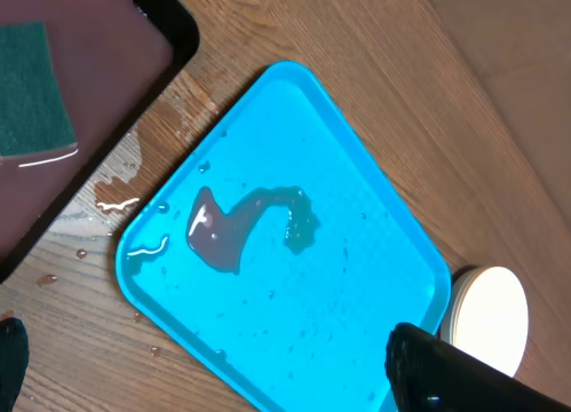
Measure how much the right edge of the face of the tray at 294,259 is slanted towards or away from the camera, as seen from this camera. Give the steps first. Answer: Normal (right, down, forward): (0.63, -0.02, -0.77)
Result: 41 degrees away.
